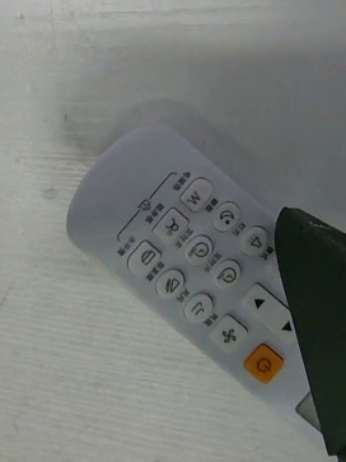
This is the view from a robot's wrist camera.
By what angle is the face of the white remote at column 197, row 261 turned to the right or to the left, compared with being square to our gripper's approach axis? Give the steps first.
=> Normal (right, down, forward): [-0.03, 0.30, -0.95]
Fingers: [-0.04, -0.85, 0.52]
Result: To the left by 8°
